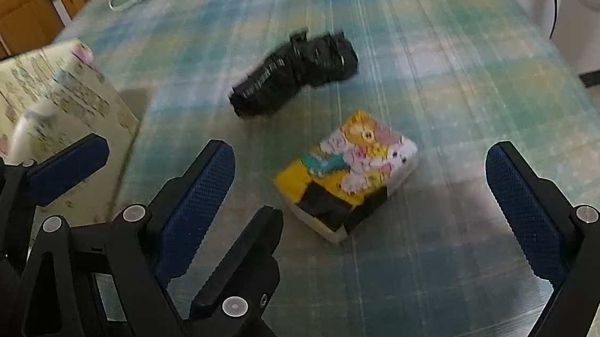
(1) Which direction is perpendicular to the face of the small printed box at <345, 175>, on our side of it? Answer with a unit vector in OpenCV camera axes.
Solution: x=-0.22, y=-0.50, z=-0.84
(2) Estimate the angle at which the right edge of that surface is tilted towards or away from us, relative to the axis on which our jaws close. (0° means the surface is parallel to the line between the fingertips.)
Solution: 5 deg towards
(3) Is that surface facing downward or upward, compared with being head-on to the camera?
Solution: up
